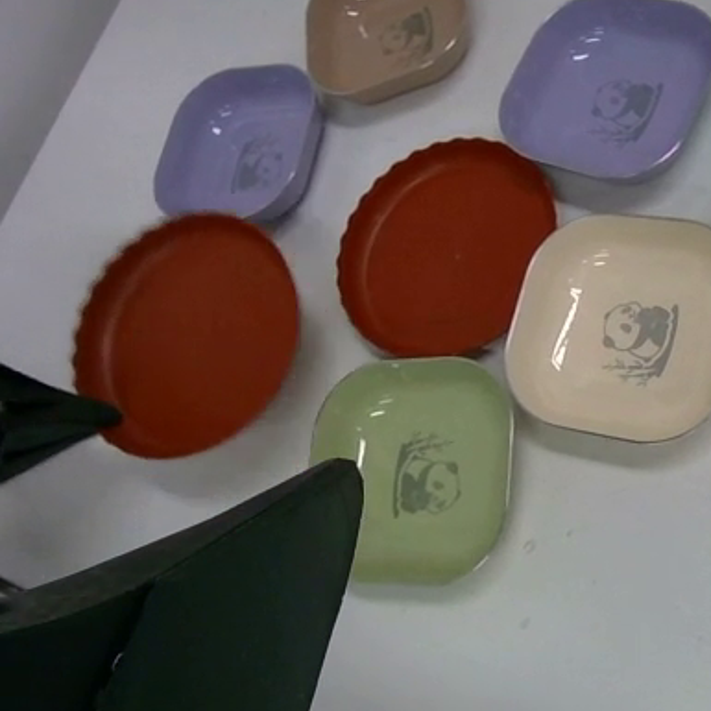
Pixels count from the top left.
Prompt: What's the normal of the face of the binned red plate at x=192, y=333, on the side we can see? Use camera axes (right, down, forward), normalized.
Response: [-0.50, -0.21, -0.84]

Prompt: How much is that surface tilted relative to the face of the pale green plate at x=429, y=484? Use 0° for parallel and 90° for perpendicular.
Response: 8 degrees

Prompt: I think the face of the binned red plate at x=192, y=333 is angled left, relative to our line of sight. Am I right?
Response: Yes

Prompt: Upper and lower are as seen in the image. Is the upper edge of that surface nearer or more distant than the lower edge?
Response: More distant

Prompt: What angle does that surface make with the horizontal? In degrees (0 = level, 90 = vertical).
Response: 7 degrees

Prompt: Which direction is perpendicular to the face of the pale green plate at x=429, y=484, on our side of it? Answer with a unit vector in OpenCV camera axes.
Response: [-0.55, -0.31, -0.77]

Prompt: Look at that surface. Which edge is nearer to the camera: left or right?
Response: The right edge

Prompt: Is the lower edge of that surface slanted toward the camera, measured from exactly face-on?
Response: Yes

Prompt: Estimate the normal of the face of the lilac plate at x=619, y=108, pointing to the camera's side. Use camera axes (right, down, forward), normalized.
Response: [-0.55, -0.29, -0.78]

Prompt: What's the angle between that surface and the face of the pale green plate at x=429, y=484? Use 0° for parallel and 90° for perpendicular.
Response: 1 degree

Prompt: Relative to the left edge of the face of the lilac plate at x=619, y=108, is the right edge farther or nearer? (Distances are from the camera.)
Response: Nearer

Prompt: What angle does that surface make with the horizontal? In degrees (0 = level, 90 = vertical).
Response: 0 degrees

